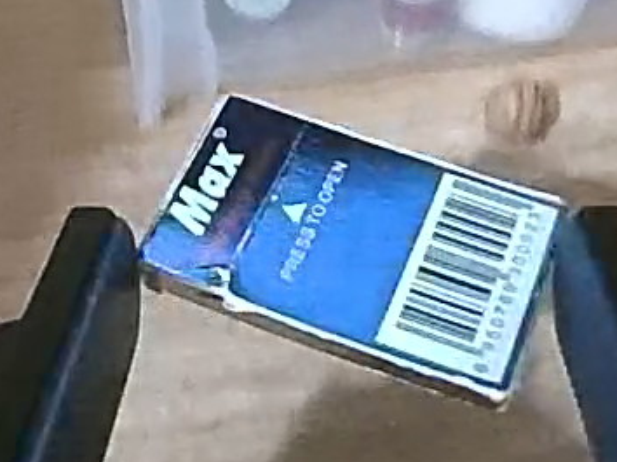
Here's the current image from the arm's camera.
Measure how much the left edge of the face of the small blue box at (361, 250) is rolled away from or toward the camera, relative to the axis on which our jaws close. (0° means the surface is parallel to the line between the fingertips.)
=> toward the camera by 2°
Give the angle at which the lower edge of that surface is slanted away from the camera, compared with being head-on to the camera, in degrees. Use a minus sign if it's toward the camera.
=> -26
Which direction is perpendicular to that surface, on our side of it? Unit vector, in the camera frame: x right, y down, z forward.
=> x=0.01, y=-0.45, z=-0.89
